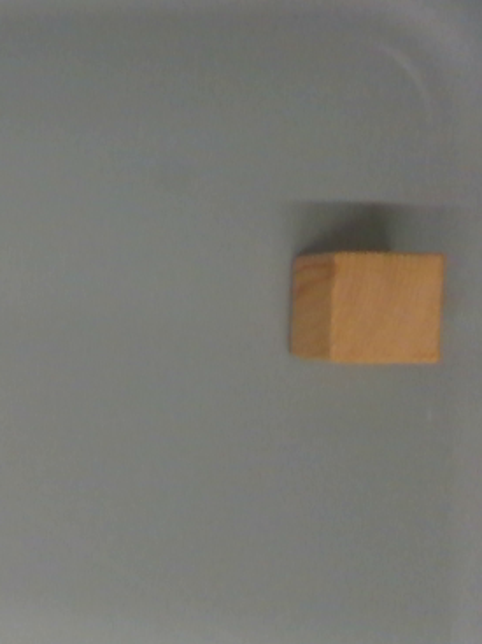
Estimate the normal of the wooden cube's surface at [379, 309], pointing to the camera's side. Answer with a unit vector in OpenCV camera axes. [0.31, 0.03, -0.95]
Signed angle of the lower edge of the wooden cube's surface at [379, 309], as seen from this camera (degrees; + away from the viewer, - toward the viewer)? 1
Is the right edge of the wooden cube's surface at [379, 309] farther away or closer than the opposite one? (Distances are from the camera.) farther away
